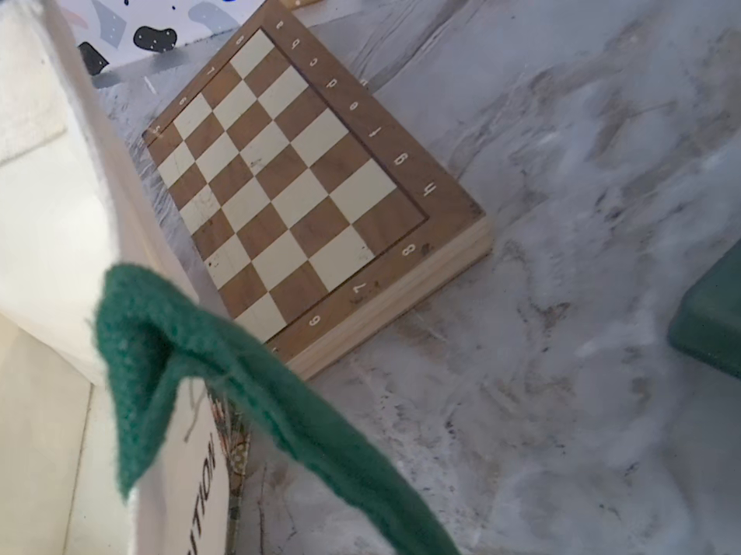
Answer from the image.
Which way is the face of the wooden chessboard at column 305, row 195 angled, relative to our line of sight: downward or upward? up
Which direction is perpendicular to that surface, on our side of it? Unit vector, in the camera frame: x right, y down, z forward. [-0.27, -0.52, -0.81]
